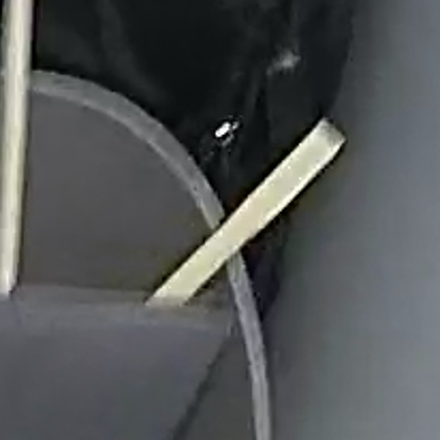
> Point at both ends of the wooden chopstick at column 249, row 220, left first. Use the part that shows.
column 157, row 310 and column 339, row 129
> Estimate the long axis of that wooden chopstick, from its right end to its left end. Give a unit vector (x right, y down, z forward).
(-0.72, 0.68, 0.16)
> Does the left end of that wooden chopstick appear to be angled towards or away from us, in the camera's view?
away
